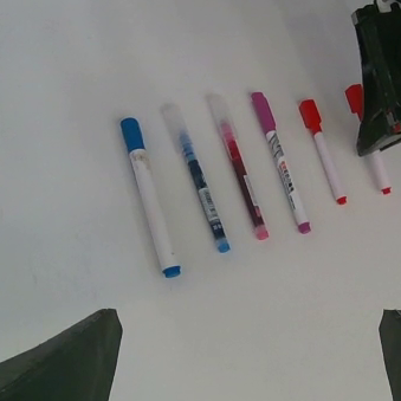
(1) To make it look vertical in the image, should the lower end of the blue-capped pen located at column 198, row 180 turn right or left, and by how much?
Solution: Turn it 21 deg left
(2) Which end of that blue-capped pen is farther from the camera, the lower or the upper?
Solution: Upper
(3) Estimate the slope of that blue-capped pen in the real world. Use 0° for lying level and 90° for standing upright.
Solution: 3 deg
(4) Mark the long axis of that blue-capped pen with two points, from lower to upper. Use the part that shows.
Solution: column 226, row 252 and column 168, row 104
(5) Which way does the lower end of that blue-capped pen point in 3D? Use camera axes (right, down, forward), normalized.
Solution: x=0.33, y=0.86, z=-0.39
